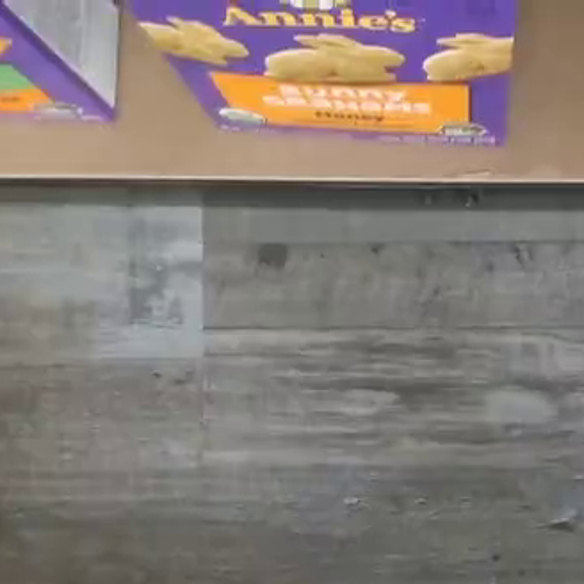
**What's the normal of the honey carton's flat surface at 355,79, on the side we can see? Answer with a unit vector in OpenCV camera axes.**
x=-0.06, y=0.99, z=-0.14

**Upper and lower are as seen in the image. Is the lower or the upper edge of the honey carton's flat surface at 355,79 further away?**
the lower edge

